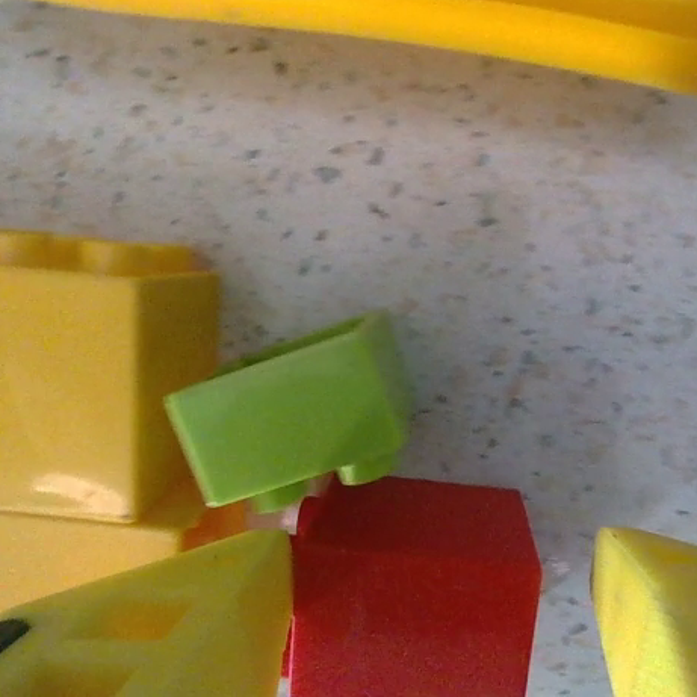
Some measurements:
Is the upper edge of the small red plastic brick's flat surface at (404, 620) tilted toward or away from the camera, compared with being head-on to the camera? toward the camera
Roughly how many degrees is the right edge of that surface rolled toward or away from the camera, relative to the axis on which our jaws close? away from the camera by 1 degree
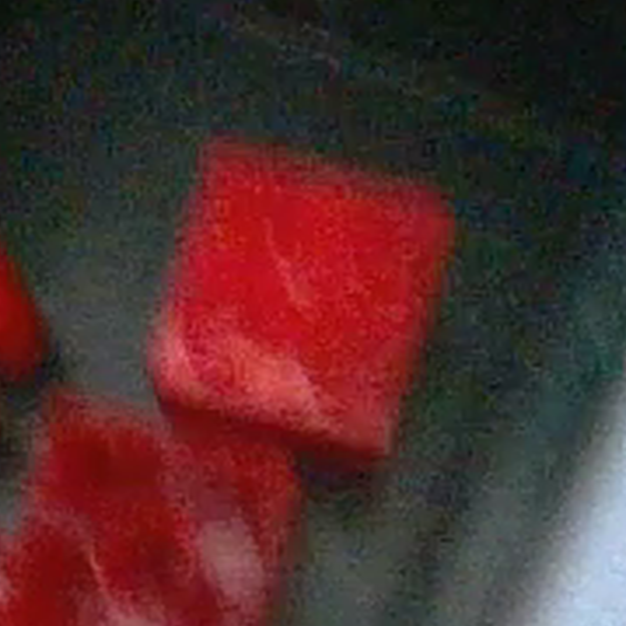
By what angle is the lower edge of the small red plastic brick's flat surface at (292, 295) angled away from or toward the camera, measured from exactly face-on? toward the camera by 21 degrees
